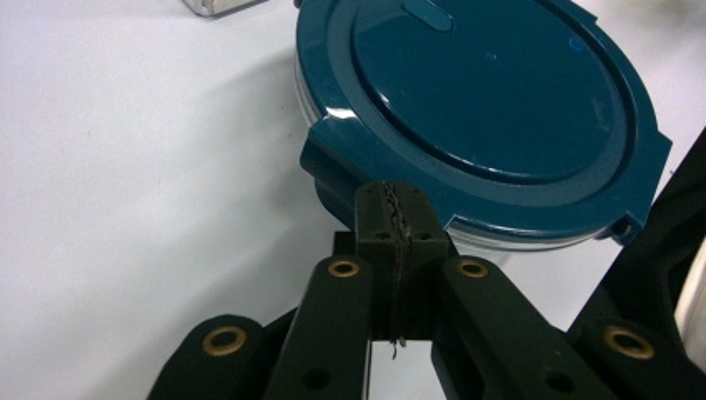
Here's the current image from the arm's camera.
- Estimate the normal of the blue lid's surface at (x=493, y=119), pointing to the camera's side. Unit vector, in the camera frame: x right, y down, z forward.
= (0.21, -0.42, -0.88)
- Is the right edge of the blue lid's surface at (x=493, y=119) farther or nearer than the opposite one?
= farther
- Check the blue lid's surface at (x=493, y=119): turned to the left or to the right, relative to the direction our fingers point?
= to the right
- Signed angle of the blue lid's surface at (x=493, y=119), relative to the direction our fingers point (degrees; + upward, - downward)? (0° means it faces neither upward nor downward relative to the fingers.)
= 44
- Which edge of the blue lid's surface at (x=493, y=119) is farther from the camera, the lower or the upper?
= the upper edge
